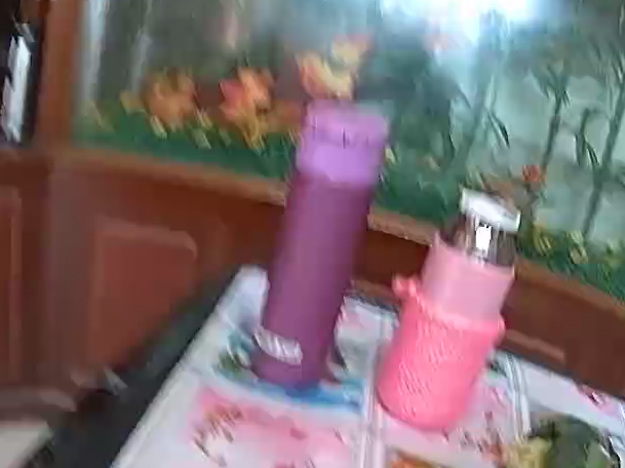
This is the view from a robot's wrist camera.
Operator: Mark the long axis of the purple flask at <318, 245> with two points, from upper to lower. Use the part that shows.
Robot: <350, 104> and <283, 387>
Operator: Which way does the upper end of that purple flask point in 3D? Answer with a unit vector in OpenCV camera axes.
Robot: (0.23, -0.95, -0.23)
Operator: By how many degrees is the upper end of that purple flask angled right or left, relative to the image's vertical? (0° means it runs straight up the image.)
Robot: 13 deg right.
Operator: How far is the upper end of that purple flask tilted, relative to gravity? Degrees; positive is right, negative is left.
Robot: -1
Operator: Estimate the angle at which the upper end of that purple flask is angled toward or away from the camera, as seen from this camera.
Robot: 15 deg toward the camera.
